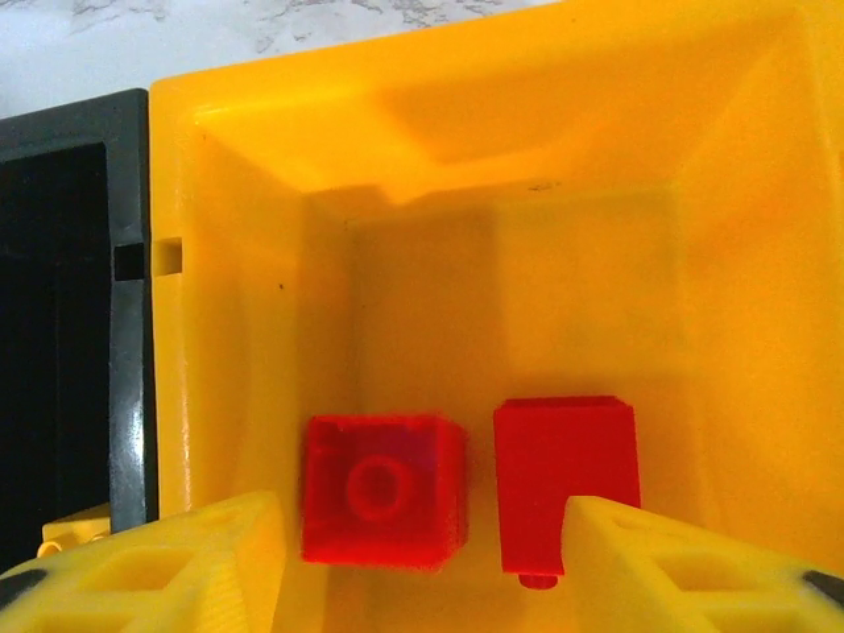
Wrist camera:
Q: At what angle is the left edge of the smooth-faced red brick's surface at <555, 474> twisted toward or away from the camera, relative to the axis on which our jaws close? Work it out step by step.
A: Normal (right, down, forward): x=-0.19, y=-0.07, z=-0.98
Line between the fingertips: x=1.00, y=0.00, z=-0.01
Result: Away by 10 degrees
